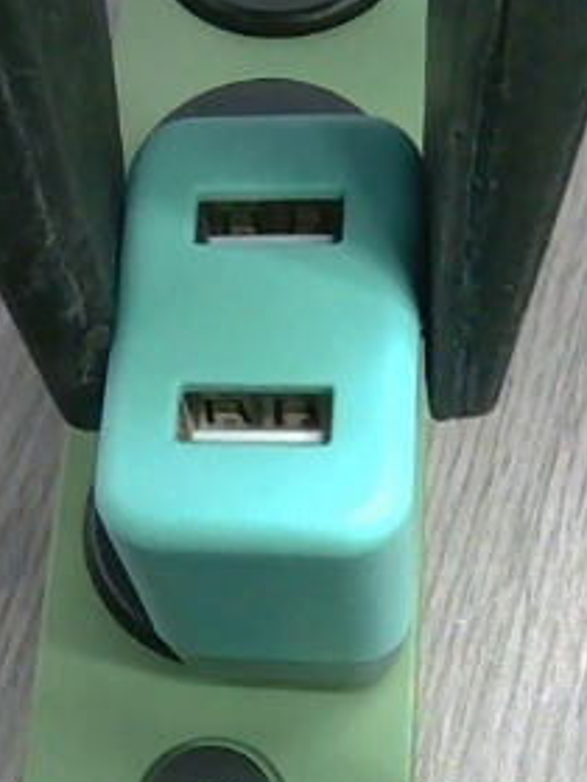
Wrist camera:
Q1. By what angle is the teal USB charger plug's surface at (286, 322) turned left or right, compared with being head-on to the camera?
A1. 4 degrees left

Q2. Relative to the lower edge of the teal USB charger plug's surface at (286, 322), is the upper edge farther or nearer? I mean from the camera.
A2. Farther

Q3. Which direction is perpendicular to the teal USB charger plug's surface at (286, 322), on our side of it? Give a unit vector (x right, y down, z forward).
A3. (-0.06, -0.43, -0.90)

